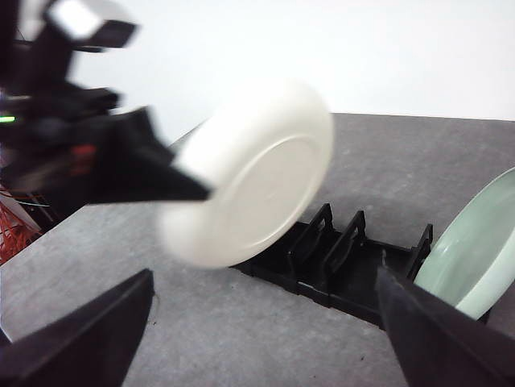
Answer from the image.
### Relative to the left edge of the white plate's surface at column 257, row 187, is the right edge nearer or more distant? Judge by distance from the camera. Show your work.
Normal (right, down, forward): [0.65, 0.51, -0.56]
Result: More distant

